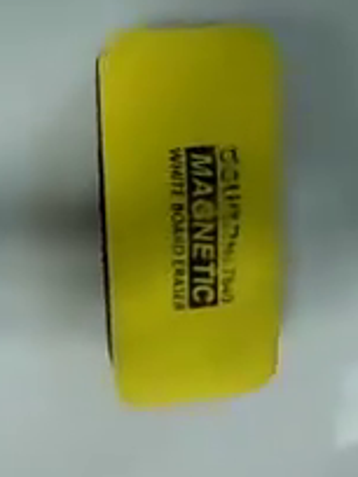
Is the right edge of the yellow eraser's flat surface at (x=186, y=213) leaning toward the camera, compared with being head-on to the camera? no
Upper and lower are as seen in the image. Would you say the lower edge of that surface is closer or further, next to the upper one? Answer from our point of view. further
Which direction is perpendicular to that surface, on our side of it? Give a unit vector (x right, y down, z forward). x=0.16, y=0.23, z=-0.96
